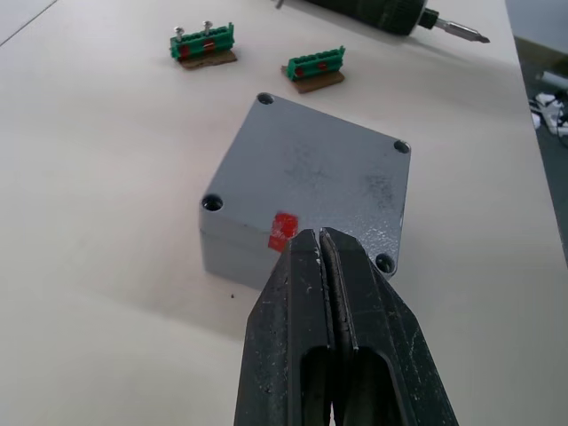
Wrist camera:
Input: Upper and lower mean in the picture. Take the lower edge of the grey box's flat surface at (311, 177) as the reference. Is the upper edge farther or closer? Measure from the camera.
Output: farther
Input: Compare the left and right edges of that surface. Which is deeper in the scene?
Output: right
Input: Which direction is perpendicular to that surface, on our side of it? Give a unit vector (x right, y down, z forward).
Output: [0.17, -0.53, -0.83]
